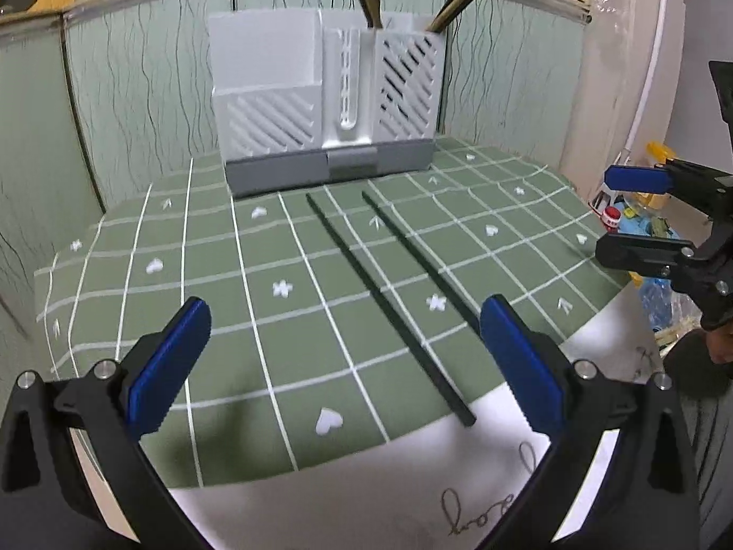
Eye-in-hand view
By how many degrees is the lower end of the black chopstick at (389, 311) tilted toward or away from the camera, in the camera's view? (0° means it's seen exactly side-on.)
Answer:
36° toward.
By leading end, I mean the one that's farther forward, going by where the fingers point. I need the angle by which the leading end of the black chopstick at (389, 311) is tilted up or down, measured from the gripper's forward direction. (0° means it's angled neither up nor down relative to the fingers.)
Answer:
19° up.
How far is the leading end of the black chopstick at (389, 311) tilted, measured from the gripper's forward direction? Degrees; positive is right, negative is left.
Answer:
-26
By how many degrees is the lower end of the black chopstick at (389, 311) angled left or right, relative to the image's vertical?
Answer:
36° right.
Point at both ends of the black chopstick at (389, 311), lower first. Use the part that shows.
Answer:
(472, 425) and (306, 194)
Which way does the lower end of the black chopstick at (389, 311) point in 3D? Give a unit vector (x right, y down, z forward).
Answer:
(0.47, 0.65, -0.60)
